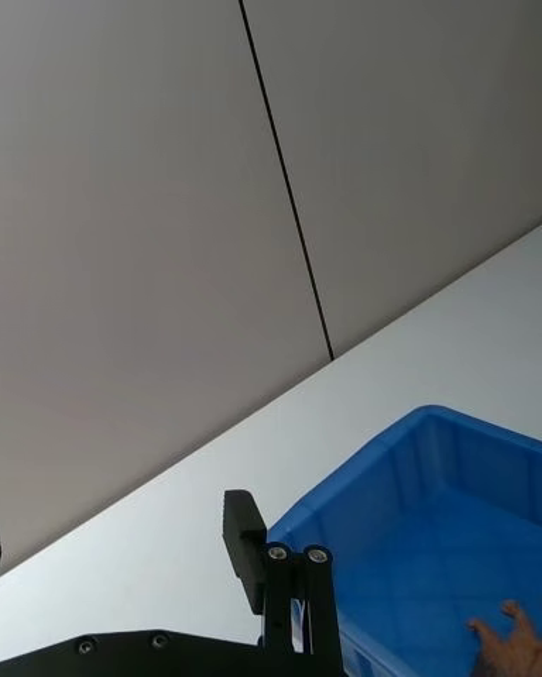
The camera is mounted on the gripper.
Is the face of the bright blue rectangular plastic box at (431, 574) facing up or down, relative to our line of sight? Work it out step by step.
Normal (right, down, forward): x=-0.18, y=-0.84, z=-0.51
Result: Up.
